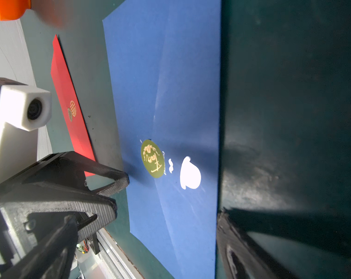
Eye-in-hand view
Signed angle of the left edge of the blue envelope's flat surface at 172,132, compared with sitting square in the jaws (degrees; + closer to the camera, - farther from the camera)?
-48
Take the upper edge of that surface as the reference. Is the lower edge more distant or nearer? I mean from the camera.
more distant
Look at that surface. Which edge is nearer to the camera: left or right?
the right edge
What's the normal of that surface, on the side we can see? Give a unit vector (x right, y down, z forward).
[-0.62, 0.24, -0.75]
